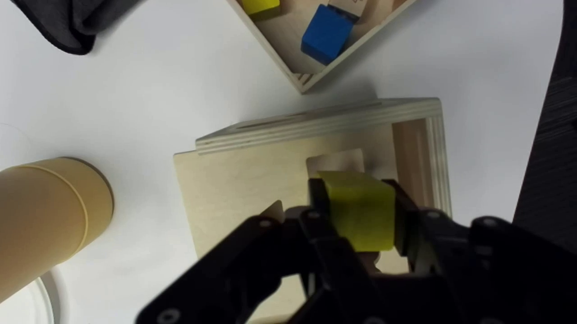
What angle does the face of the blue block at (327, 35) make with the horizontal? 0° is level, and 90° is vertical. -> 2 deg
